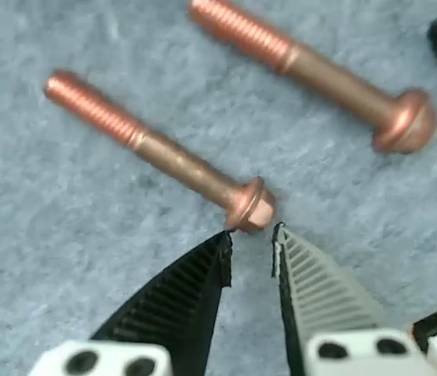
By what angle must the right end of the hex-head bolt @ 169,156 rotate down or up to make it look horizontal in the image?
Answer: turn it up by 32 degrees
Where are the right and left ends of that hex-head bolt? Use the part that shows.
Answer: 270,220 and 47,79
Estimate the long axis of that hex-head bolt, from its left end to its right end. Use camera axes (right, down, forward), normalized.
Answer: x=0.83, y=0.53, z=0.14
